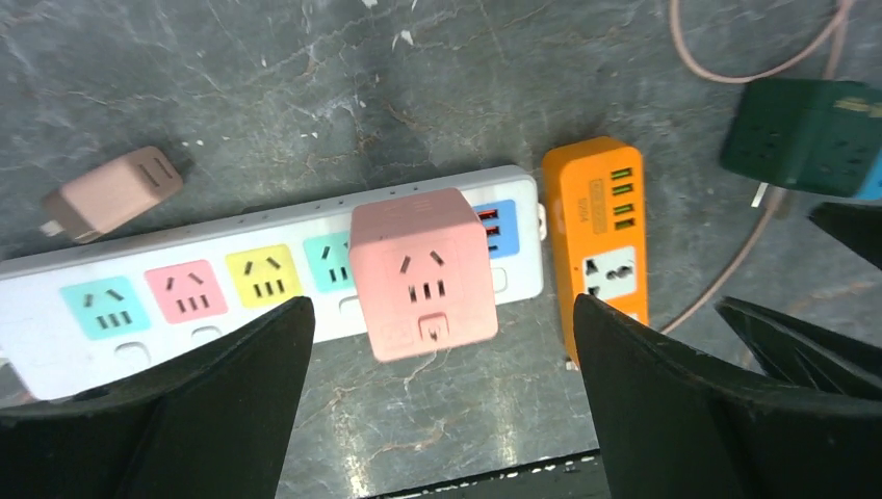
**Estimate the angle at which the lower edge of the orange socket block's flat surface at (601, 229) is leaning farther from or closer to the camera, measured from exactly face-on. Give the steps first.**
Normal (right, down, forward): [0.14, 0.39, -0.91]
Result: Farther by 23 degrees

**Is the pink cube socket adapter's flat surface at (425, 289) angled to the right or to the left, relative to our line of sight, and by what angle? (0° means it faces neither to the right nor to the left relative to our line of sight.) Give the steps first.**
Normal (right, down, forward): [0.15, 0.35, -0.92]
Result: Right by 8 degrees

